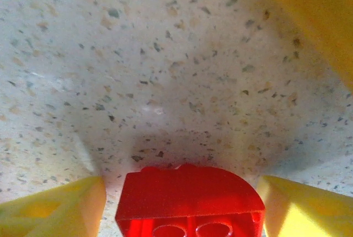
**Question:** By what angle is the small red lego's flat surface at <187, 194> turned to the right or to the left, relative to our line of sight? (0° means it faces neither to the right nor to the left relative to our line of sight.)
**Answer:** Left by 4 degrees.

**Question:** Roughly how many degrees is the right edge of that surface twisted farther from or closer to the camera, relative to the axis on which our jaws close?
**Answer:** Closer by 4 degrees.

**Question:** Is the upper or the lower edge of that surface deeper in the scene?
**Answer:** Upper.

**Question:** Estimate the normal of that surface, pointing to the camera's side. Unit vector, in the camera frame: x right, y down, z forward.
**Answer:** x=-0.08, y=-0.86, z=-0.51

